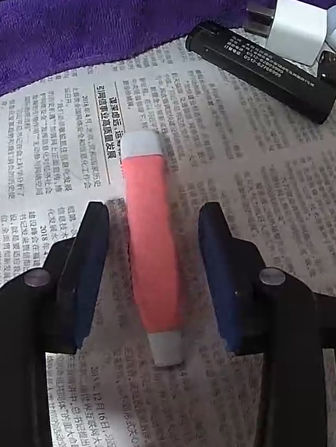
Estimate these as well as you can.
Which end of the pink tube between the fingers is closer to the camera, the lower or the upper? lower
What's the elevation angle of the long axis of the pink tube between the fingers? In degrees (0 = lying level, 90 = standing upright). 0°
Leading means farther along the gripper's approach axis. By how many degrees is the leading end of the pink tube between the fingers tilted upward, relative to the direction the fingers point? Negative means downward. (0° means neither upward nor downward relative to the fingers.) 42
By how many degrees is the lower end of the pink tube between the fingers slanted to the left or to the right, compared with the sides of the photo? 8° right
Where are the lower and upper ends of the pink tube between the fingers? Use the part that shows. (x=168, y=367) and (x=137, y=130)
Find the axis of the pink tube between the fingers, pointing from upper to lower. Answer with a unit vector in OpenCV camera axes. [0.14, 0.95, -0.27]
